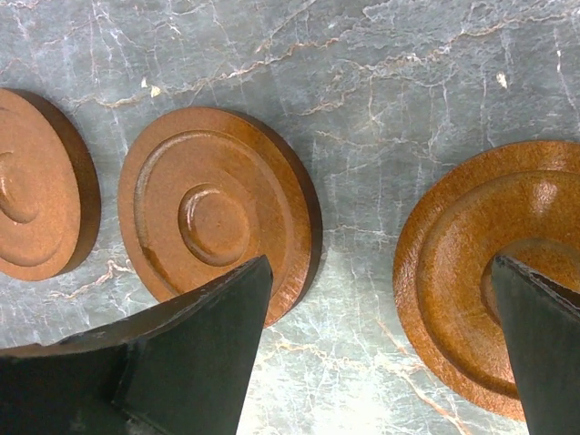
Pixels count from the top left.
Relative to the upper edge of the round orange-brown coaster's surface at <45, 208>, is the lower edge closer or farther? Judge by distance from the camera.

farther

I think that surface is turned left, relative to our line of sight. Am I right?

yes

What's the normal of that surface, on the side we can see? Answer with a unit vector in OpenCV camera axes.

x=-0.58, y=0.15, z=-0.80

